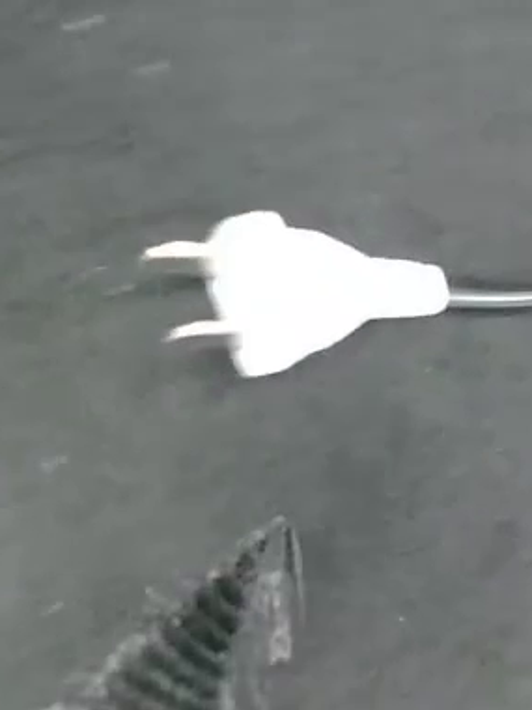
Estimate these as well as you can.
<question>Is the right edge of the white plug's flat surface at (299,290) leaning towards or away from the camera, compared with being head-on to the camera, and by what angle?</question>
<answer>away from the camera by 23°</answer>
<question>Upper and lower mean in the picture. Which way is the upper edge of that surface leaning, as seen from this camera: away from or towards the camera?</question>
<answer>towards the camera</answer>
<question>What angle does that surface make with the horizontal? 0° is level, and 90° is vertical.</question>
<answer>1°</answer>
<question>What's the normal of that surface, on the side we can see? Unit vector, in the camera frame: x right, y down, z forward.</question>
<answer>(0.34, 0.26, -0.90)</answer>
